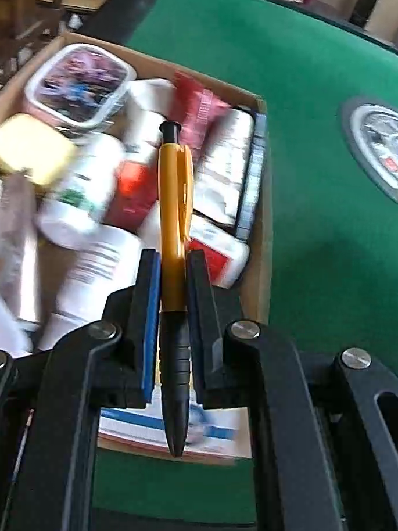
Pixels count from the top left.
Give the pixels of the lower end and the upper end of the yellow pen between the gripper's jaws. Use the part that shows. <173, 456> and <175, 120>
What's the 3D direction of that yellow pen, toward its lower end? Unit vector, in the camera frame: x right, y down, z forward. x=0.02, y=0.96, z=-0.28
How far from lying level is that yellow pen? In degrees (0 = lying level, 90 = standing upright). 10 degrees.
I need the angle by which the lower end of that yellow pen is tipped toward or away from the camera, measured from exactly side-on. Toward the camera by 16 degrees.
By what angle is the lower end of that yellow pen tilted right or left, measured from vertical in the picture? 0 degrees.
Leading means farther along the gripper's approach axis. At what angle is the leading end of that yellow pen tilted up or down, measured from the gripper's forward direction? Up by 43 degrees.
